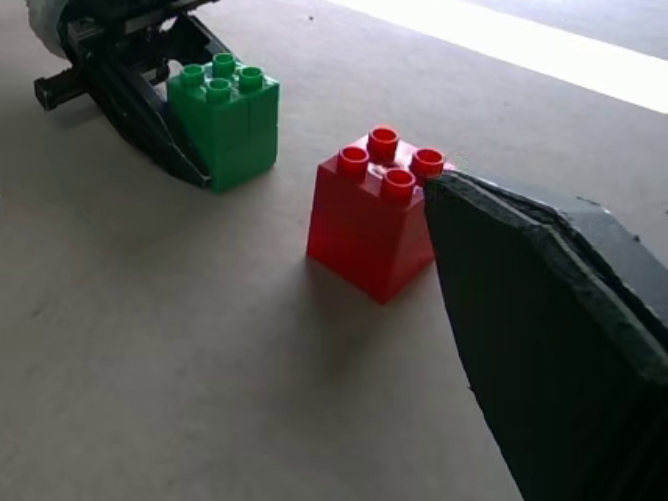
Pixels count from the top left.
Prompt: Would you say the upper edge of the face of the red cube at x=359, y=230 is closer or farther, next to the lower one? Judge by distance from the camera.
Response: Closer

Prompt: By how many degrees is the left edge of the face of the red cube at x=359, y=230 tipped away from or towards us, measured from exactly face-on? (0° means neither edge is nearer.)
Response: 37° away from us

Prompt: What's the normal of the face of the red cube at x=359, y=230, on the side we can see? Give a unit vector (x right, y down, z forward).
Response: [-0.58, 0.44, -0.69]

